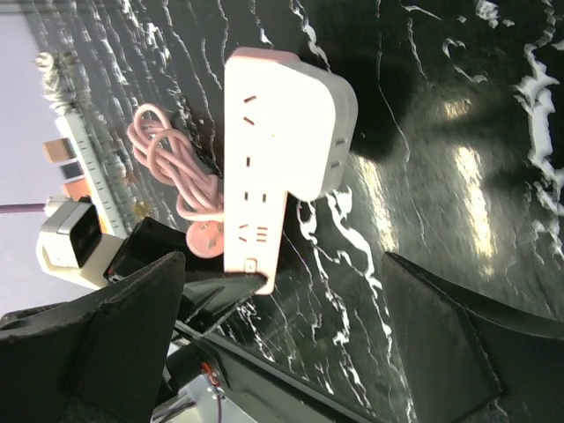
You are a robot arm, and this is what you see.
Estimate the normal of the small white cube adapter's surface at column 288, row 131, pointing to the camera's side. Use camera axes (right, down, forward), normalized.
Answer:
(-0.77, 0.32, -0.55)
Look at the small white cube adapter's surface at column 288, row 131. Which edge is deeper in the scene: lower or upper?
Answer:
The lower edge
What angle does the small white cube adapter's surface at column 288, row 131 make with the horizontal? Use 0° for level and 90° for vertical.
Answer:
4°
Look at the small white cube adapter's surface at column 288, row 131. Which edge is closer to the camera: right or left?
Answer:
The right edge
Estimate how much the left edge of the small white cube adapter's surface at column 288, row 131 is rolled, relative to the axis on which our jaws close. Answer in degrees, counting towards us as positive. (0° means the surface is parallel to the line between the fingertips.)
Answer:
-50
